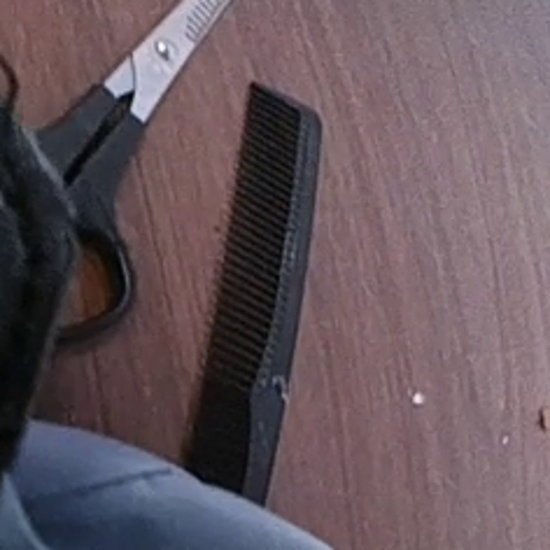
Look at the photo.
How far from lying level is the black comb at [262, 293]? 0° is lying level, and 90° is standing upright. 1°.
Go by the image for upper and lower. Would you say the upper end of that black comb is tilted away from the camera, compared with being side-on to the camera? Yep.
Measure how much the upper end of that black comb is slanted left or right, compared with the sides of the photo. Right by 9°.
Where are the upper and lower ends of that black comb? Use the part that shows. [287, 89] and [225, 495]
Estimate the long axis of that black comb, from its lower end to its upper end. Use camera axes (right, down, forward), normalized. x=0.15, y=-0.89, z=0.43
